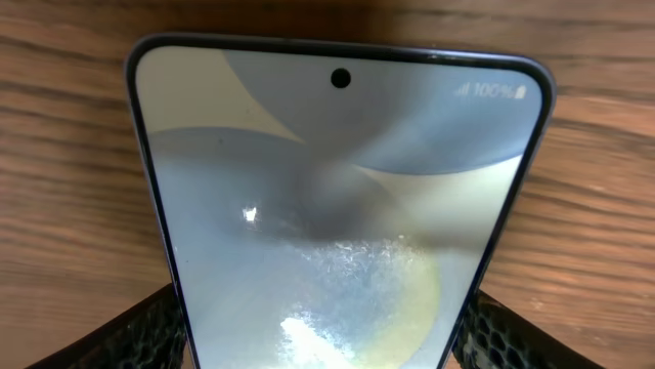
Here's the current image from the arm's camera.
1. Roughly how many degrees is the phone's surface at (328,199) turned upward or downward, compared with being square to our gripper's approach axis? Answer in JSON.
{"direction": "down", "degrees": 2}
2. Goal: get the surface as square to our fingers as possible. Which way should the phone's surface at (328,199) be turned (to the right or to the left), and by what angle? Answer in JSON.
{"turn": "none", "degrees": 0}
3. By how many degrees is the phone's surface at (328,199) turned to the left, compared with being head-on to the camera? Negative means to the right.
1
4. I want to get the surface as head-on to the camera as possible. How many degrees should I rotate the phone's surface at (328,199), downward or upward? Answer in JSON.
{"turn": "up", "degrees": 31}
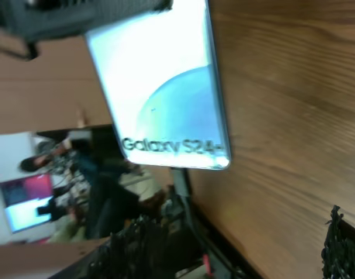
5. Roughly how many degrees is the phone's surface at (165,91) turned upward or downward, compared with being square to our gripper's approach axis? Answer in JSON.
{"direction": "down", "degrees": 1}
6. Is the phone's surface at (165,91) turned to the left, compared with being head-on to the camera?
Yep.
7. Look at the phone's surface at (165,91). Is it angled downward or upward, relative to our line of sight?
Down.
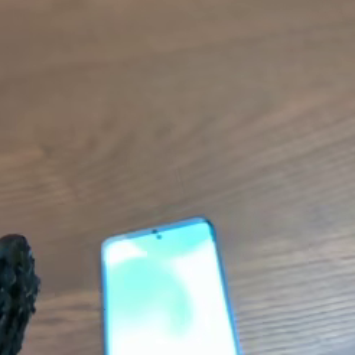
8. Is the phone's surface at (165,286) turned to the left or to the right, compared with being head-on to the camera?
Left.
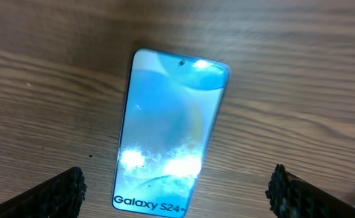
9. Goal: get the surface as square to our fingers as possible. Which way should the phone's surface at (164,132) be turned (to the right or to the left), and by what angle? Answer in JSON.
{"turn": "left", "degrees": 2}
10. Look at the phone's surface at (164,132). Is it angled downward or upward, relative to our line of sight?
Down.
